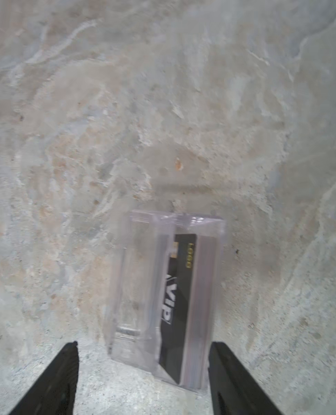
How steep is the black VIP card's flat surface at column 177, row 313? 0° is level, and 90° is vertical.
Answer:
54°
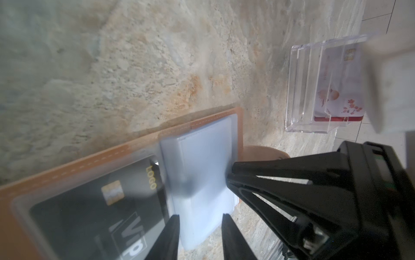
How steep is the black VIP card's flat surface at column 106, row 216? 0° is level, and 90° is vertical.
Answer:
4°
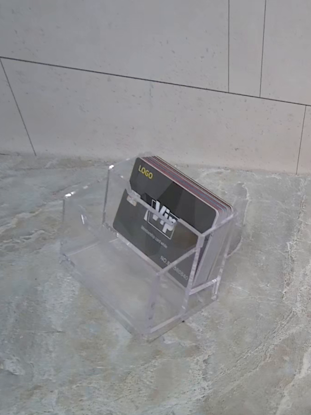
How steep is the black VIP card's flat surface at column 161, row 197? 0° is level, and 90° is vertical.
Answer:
58°
